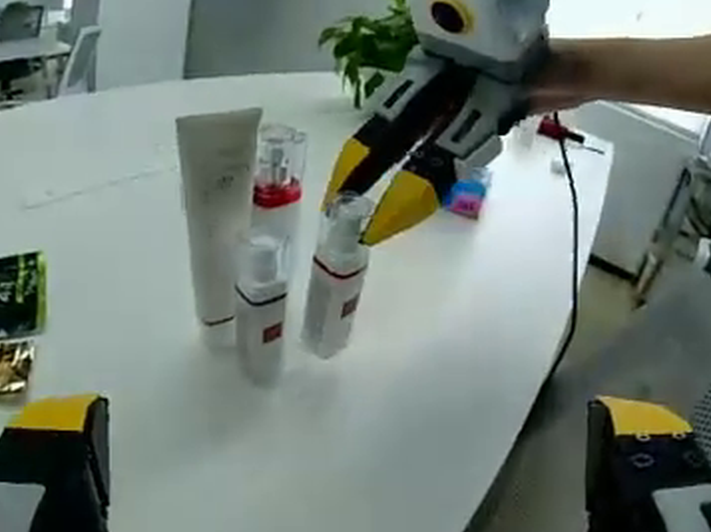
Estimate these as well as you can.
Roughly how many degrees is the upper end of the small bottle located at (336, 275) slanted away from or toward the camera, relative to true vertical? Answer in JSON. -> {"direction": "none", "degrees": 0}
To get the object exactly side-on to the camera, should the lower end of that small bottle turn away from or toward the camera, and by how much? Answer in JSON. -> {"turn": "toward", "degrees": 37}
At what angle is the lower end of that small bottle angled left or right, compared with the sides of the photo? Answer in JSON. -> {"direction": "left", "degrees": 9}
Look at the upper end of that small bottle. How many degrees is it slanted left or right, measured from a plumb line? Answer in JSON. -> {"direction": "left", "degrees": 1}
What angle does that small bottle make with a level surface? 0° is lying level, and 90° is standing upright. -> 89°.
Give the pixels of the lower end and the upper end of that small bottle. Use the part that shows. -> (323, 357) and (350, 193)
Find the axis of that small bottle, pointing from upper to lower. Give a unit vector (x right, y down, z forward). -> (-0.16, 0.82, 0.55)
